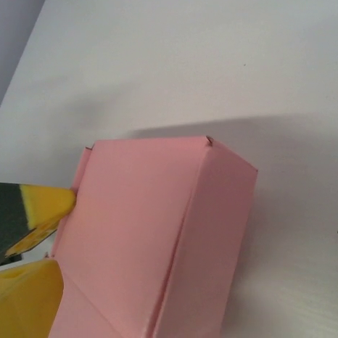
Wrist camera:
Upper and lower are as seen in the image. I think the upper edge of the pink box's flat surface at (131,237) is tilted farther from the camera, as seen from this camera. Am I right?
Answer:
Yes
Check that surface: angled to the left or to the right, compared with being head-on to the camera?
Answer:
Left
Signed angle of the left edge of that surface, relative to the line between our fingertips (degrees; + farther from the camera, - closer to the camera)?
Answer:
43
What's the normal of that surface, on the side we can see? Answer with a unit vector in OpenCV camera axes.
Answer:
[-0.77, -0.29, -0.57]
